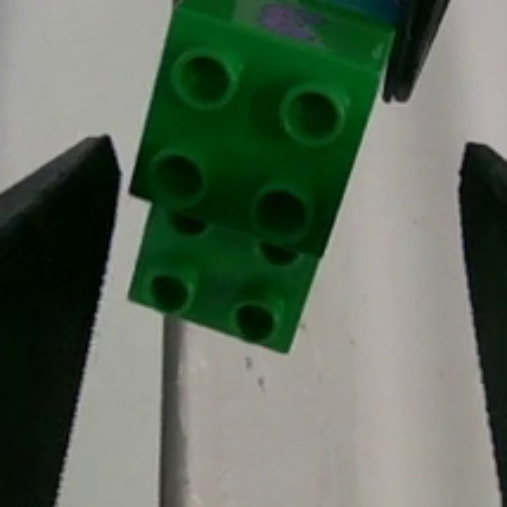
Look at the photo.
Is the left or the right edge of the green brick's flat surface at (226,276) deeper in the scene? left
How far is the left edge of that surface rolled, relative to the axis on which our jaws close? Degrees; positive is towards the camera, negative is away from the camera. -6
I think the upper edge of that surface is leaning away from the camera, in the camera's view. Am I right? no
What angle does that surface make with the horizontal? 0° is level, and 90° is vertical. 68 degrees
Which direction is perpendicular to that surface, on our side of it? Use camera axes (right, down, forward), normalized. [-0.19, 0.42, -0.89]
